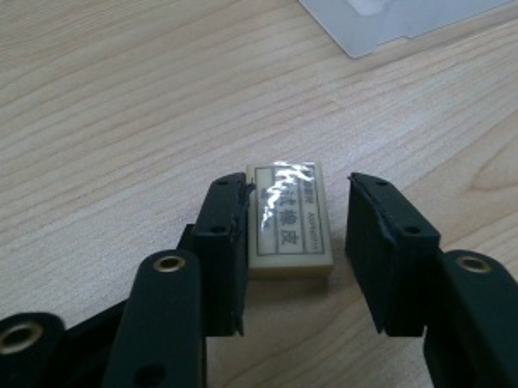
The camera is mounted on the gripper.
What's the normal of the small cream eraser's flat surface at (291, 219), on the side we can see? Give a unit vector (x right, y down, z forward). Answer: (-0.07, -0.50, -0.87)
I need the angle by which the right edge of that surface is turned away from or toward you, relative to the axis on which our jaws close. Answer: Toward me by 4 deg
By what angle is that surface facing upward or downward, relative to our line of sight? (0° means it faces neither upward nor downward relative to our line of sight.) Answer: Upward by 26 deg
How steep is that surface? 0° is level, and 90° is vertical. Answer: 4 deg
